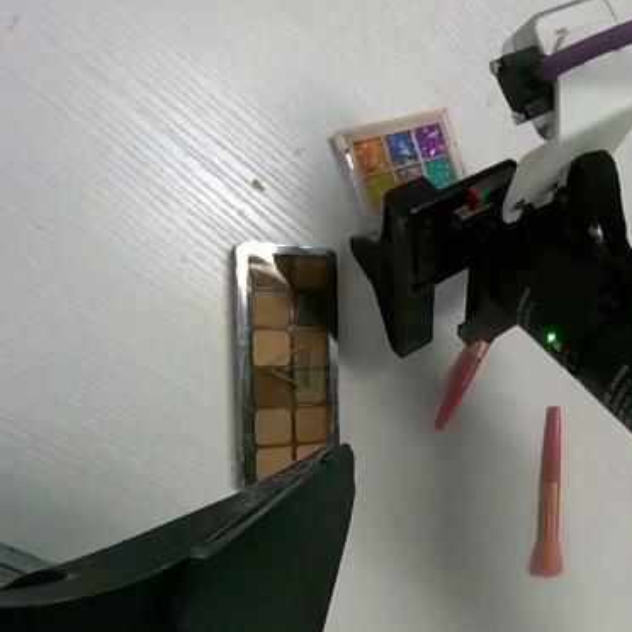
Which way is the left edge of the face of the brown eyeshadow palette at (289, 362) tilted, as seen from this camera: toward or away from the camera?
Toward.
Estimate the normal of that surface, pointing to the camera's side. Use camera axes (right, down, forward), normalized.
[0.26, -0.03, -0.97]
